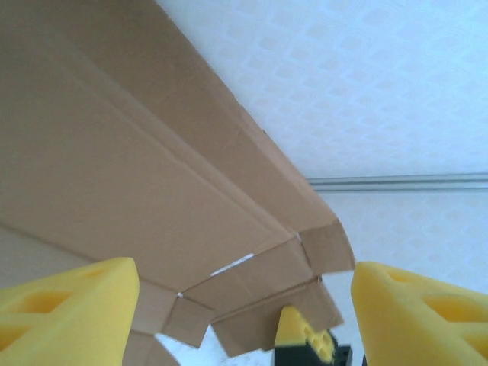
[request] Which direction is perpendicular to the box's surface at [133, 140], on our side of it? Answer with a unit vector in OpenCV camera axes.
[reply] [0.17, 0.77, -0.61]
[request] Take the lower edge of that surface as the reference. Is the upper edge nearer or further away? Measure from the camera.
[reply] nearer
